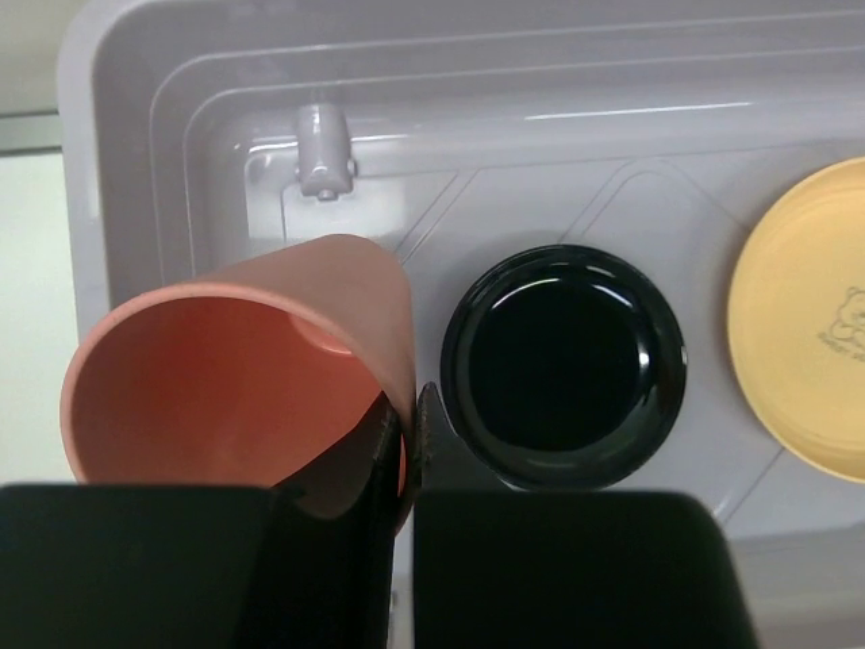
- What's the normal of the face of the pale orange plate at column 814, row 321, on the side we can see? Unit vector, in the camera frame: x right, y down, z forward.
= x=0.06, y=0.00, z=-1.00
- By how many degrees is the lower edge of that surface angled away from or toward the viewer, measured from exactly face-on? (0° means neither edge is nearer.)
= 0°
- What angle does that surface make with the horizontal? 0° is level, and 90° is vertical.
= 2°
